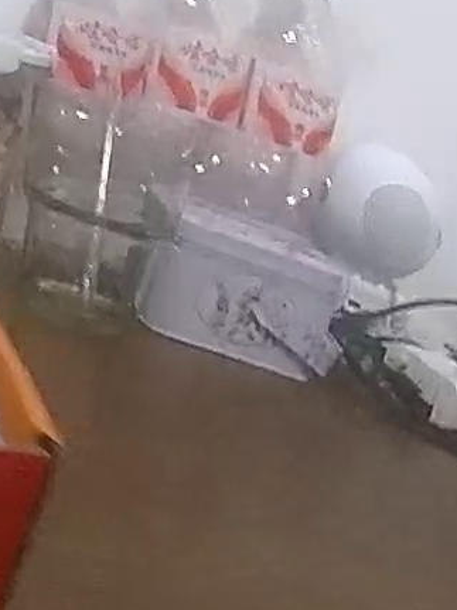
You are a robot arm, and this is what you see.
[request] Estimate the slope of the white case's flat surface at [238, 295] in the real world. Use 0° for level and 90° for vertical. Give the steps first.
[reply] Normal (right, down, forward): [0.26, 0.23, -0.94]
Up: [0.33, -0.92, -0.23]
Result: 85°
